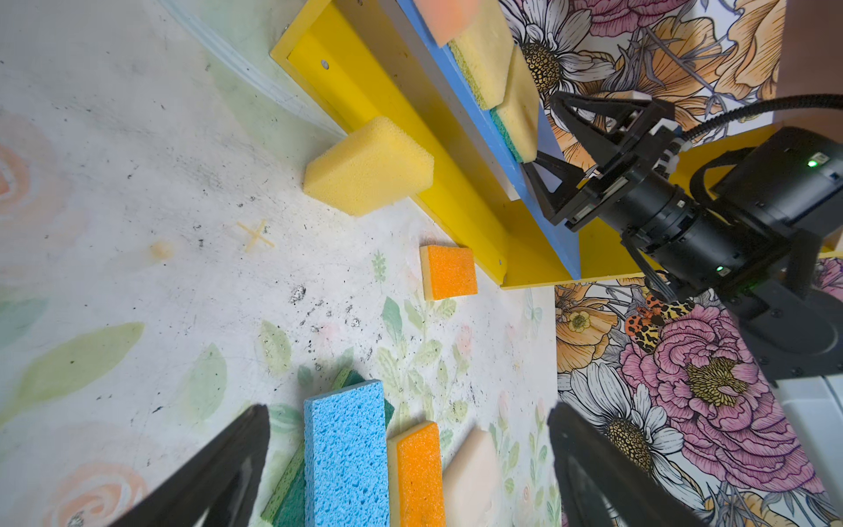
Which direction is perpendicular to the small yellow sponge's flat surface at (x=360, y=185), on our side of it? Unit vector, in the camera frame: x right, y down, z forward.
(-0.07, 0.95, -0.32)
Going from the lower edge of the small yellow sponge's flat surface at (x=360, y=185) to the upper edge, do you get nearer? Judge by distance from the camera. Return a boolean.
true
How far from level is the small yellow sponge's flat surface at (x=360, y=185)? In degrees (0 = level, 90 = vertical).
89°
